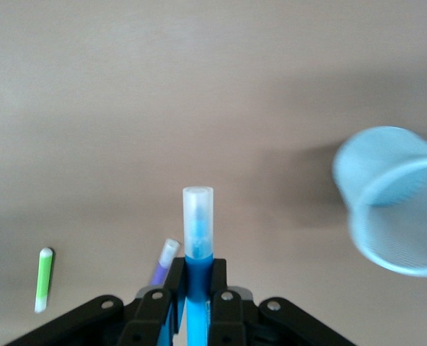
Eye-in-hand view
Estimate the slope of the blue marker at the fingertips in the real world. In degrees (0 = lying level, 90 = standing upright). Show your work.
Ends: upper (198, 187); lower (198, 345)
Axis, lower to upper (right, down, forward): x=0.01, y=-0.99, z=-0.12
Up: x=-0.21, y=0.38, z=-0.90
Result: 16 degrees.

